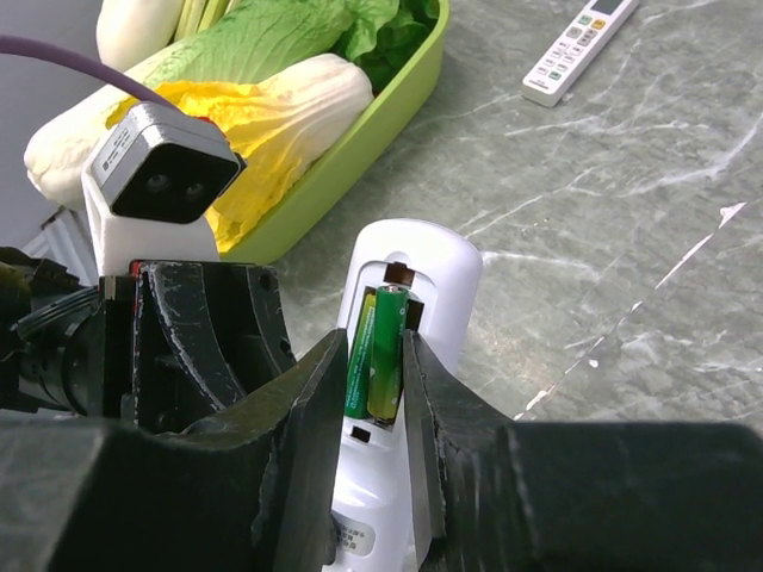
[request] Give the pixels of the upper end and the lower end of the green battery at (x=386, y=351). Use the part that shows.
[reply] (x=389, y=285) and (x=383, y=421)
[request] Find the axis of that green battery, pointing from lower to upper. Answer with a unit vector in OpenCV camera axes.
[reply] x=0.05, y=-0.99, z=-0.12
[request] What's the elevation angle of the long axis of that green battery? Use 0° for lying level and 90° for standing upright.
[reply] 28 degrees
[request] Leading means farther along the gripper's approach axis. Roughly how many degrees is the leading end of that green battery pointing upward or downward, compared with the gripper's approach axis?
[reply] upward by 47 degrees
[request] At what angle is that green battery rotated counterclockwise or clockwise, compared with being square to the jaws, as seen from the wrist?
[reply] clockwise by 4 degrees
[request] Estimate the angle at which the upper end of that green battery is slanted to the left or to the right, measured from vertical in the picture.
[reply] to the right by 3 degrees
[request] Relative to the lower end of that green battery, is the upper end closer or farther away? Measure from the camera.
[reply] closer
